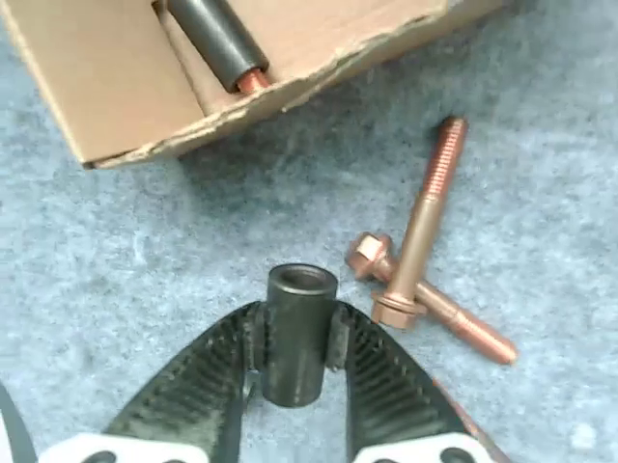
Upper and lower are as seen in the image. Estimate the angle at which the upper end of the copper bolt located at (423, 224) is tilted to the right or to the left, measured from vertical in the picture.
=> To the right by 17°.
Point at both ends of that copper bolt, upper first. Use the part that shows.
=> (457, 117) and (391, 327)
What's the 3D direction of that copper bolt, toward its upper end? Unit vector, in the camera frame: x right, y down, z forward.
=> (0.29, -0.96, -0.05)
